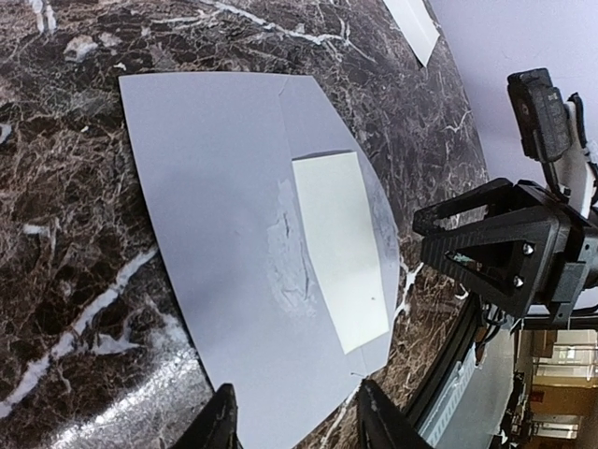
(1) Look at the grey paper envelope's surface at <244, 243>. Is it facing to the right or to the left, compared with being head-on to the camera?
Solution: Right.
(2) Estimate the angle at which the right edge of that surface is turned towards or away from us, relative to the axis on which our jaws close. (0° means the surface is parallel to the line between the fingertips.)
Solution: Away by 43 degrees.
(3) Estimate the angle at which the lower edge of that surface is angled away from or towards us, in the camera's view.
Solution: Towards by 3 degrees.
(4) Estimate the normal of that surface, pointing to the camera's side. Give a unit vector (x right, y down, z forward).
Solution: [0.68, -0.09, -0.72]
